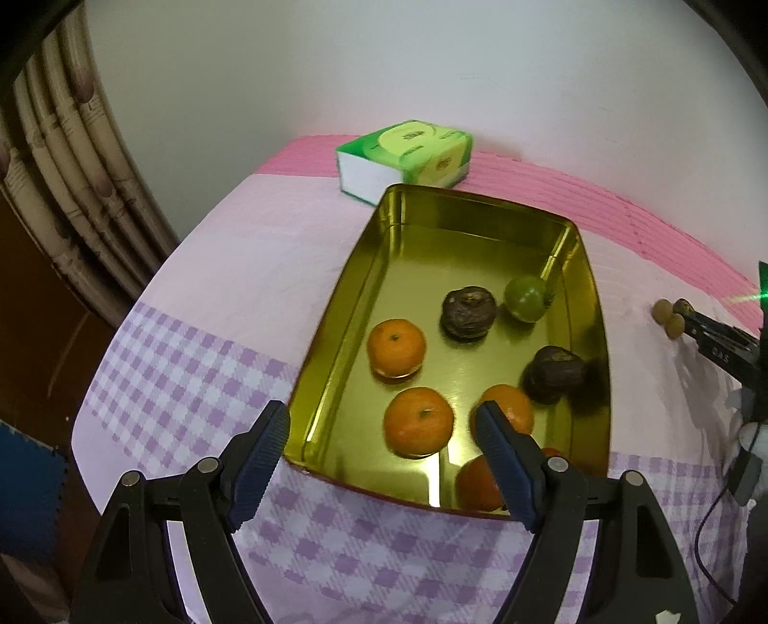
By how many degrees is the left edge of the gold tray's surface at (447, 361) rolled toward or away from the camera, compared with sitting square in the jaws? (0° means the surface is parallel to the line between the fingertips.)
Away by 3 deg.
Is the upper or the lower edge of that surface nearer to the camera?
Lower.
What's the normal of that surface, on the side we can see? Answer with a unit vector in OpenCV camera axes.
x=-0.03, y=-0.56, z=-0.83
